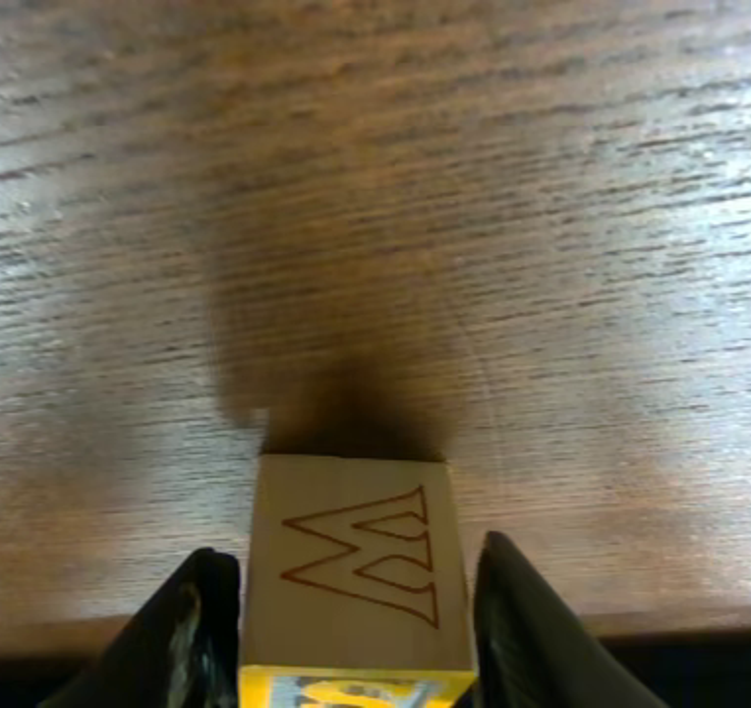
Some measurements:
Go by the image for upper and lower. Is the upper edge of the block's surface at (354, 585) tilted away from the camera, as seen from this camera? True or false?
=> true
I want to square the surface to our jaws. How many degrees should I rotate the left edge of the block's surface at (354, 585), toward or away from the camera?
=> turn it away from the camera by 4°
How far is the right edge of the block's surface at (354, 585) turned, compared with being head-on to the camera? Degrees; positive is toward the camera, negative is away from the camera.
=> -6
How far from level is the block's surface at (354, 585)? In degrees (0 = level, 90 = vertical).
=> 90°
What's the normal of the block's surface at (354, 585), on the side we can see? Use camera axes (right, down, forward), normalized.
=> x=0.12, y=-0.67, z=-0.73
